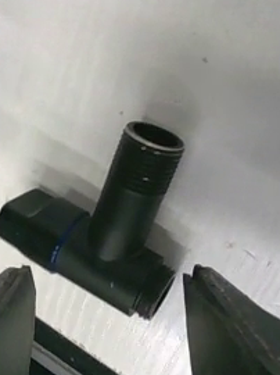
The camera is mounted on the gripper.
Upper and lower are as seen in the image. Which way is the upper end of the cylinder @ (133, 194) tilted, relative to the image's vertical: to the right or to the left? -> to the right
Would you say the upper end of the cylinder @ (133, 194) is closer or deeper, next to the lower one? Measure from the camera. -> closer
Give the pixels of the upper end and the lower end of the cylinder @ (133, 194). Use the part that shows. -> (157, 125) and (109, 262)
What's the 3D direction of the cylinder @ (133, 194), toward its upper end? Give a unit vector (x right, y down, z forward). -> x=0.31, y=-0.87, z=-0.39
